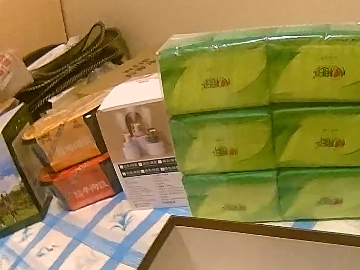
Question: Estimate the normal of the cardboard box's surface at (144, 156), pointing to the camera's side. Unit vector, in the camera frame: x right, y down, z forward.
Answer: x=-0.33, y=0.47, z=-0.82

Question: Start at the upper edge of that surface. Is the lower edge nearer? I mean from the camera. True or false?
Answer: false

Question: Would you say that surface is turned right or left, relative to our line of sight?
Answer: left

